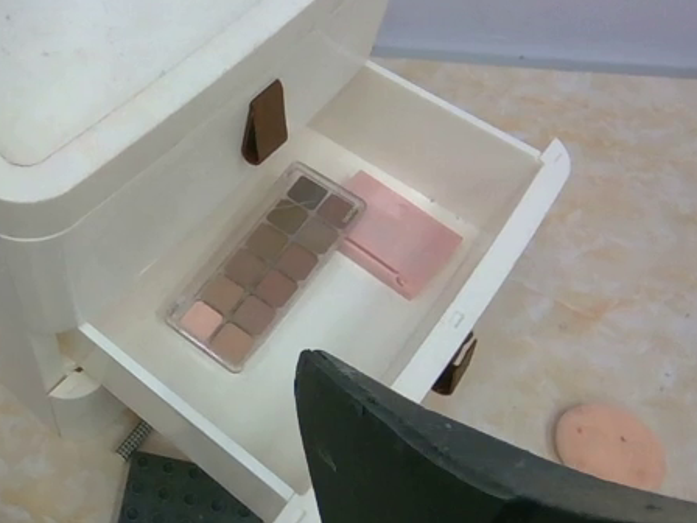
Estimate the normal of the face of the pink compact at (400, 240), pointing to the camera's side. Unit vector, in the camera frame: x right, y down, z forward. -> (0.28, -0.48, -0.83)
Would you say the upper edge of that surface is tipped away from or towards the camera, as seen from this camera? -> Away.
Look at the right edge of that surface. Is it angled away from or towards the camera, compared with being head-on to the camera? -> Away.
